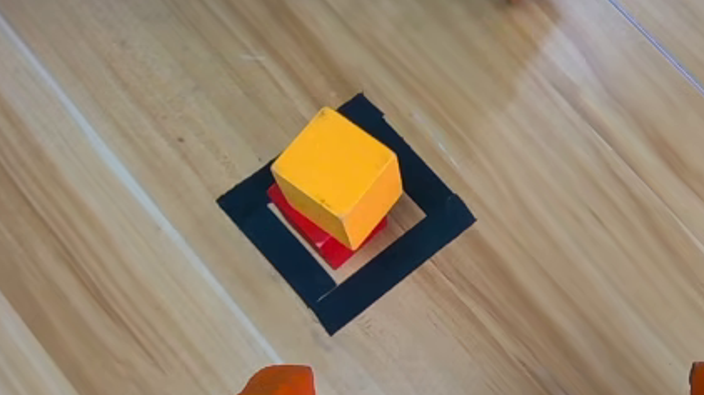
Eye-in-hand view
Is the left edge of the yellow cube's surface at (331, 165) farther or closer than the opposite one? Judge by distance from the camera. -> farther
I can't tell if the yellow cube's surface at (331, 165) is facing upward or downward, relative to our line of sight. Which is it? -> up
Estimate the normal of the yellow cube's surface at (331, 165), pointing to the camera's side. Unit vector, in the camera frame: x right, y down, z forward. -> x=-0.16, y=-0.40, z=-0.90
